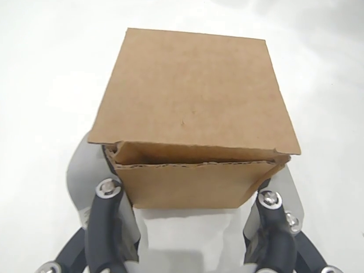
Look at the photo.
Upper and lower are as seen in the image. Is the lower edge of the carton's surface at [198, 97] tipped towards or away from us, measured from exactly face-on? Towards us.
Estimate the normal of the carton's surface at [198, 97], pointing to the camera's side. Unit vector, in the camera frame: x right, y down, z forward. x=0.04, y=-0.57, z=-0.82
